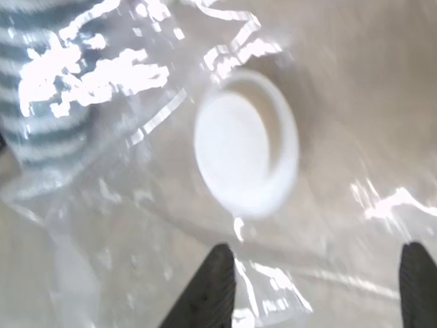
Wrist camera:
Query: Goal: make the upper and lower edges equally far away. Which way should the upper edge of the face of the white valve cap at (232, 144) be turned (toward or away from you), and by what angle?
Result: Turn it 19 degrees away from me.
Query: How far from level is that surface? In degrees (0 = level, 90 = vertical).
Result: 5 degrees.
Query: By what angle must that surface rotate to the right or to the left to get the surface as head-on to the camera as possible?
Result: Turn it 37 degrees right.
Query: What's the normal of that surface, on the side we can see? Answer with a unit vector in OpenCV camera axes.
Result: x=-0.60, y=0.30, z=-0.74
